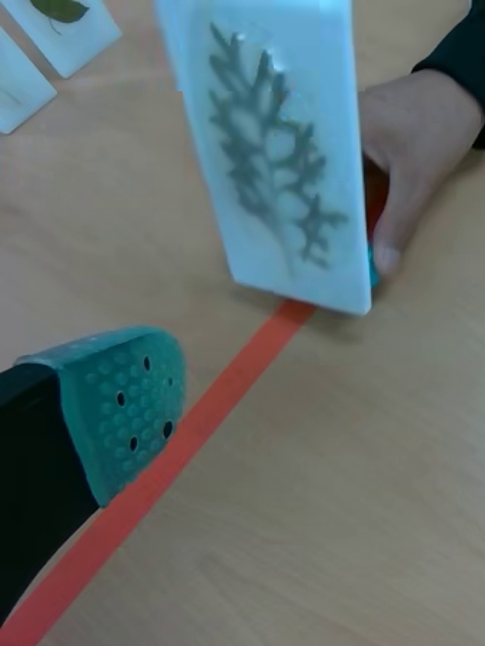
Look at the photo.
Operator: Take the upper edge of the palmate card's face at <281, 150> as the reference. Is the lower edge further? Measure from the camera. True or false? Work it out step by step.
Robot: Normal (right, down, forward): [-0.56, 0.58, -0.58]
Result: True
